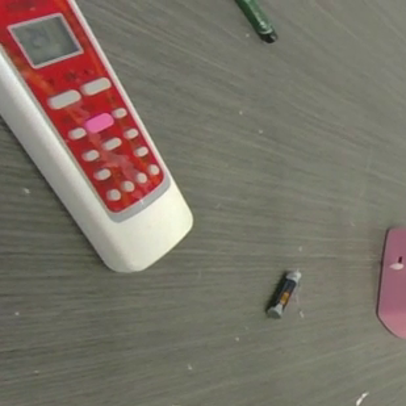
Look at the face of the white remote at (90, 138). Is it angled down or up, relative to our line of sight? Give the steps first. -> Normal (right, down, forward): [0.77, -0.08, -0.64]
Result: up
